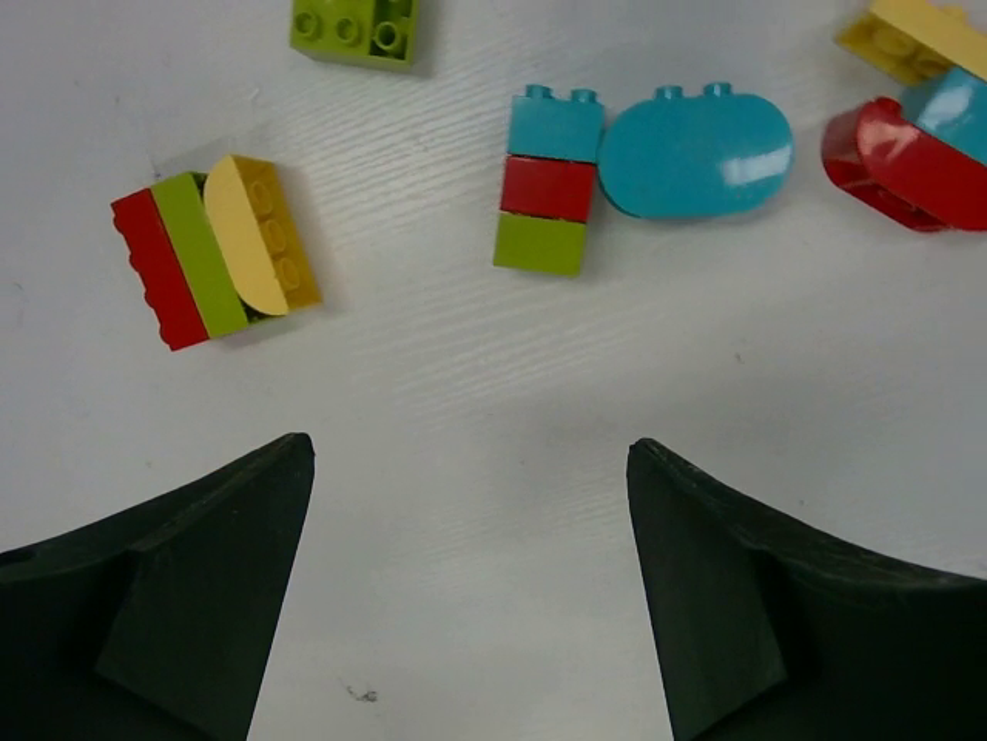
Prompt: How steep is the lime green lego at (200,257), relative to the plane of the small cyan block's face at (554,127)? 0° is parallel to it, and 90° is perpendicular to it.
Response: 1 deg

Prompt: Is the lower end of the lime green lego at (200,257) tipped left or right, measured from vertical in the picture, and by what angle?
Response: 21 deg right

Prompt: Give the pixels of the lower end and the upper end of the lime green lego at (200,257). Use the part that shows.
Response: (229,332) and (170,176)

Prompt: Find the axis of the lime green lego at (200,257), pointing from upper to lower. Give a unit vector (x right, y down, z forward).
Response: x=0.29, y=0.94, z=0.18

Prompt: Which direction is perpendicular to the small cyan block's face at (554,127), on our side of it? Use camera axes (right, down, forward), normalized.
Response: x=-0.16, y=0.21, z=-0.96

